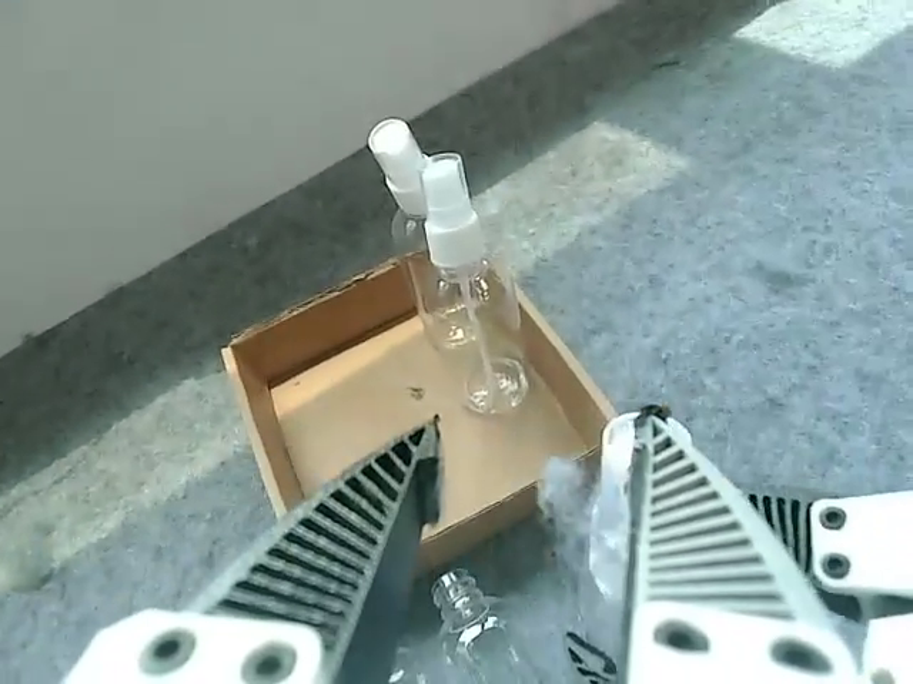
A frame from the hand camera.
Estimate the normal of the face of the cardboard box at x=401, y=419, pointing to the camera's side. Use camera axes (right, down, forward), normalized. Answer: [-0.16, -0.58, -0.80]
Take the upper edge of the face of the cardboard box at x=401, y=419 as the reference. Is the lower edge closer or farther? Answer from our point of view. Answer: Closer.
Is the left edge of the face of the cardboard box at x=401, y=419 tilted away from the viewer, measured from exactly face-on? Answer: Yes.
